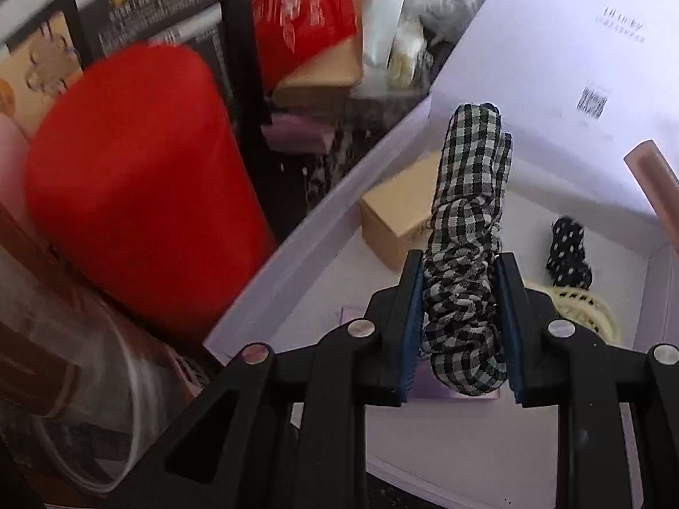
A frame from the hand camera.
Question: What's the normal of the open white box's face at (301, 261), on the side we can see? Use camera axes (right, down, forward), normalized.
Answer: x=0.79, y=0.48, z=-0.40

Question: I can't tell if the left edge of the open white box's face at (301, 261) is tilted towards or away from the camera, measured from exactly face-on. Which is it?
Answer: towards

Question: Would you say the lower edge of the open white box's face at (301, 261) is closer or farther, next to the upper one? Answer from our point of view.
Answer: farther

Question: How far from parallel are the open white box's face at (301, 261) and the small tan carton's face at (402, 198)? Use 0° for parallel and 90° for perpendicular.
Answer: 85°

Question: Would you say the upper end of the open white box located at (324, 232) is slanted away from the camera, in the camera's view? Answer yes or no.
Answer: yes

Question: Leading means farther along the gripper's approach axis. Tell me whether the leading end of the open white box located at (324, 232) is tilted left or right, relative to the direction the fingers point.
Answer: right

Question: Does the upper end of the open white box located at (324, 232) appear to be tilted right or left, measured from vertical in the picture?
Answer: right

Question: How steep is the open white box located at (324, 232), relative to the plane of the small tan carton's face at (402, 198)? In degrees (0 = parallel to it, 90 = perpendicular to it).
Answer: 5°

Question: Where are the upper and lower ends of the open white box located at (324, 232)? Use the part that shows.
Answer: (435, 104) and (222, 363)

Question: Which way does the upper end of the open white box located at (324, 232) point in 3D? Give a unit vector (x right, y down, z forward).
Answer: x=0.60, y=-0.76, z=0.23

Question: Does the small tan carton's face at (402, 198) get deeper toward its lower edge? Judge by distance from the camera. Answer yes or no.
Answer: no

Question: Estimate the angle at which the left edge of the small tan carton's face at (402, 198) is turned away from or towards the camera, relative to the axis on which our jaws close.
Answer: 11° towards

